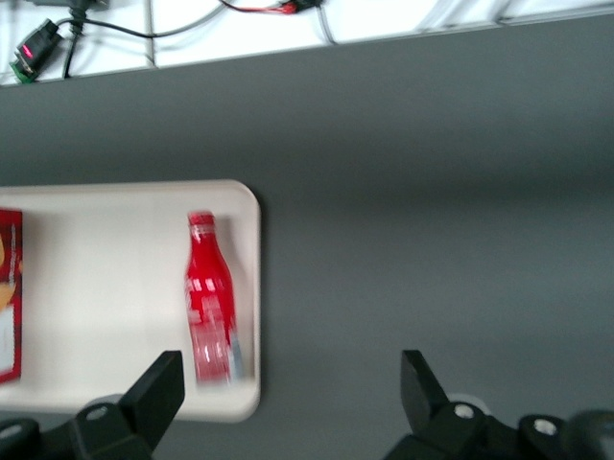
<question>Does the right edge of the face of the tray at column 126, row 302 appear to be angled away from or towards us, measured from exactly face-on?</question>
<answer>towards</answer>
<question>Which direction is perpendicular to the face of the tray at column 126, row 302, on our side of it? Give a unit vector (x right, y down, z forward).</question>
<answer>(-0.11, -0.07, -0.99)</answer>
